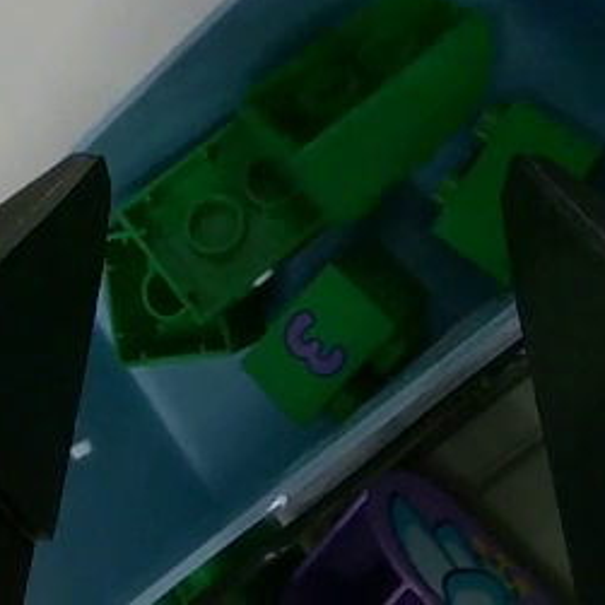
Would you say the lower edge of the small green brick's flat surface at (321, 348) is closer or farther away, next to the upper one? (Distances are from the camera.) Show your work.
Normal (right, down, forward): [-0.29, 0.18, -0.94]
Result: Farther away.
